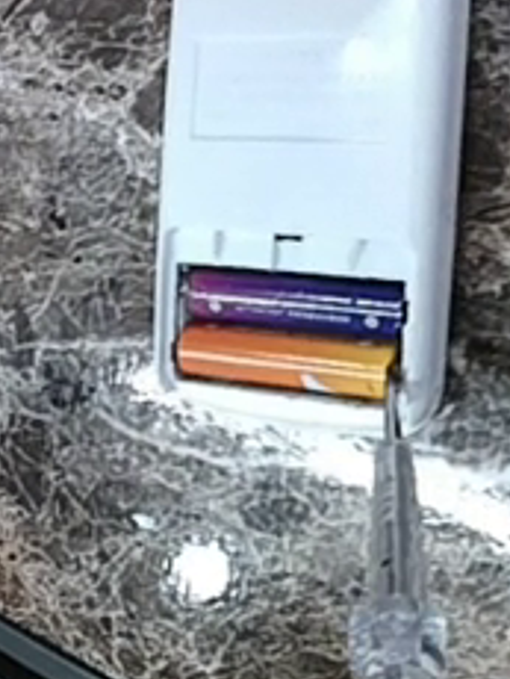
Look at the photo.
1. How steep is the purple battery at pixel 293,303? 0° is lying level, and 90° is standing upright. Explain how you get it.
Ends: right 403,314; left 183,292
Axis, left to right (right, down, forward): [0.89, 0.10, -0.44]
Up: [-0.47, 0.09, -0.88]
Result: 1°.
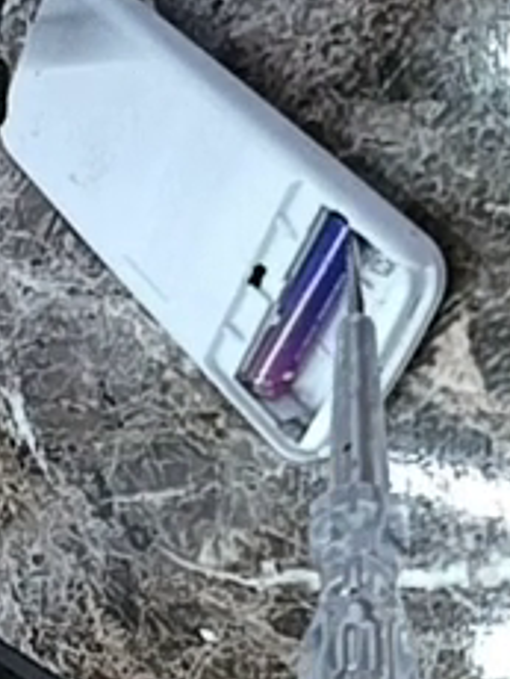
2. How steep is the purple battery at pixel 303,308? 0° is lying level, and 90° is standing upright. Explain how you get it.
Ends: lower 258,397; upper 348,219
Axis, upper to lower (right, down, forward): [-0.38, 0.79, 0.49]
Up: [-0.68, 0.11, -0.72]
Result: 0°.
